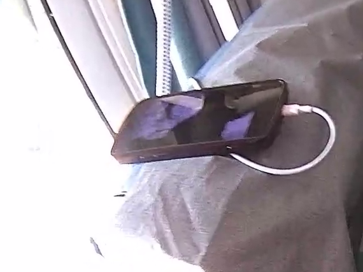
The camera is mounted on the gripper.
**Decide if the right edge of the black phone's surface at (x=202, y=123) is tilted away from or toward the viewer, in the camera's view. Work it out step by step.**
Normal (right, down, forward): x=-0.41, y=-0.72, z=-0.57
Result: toward

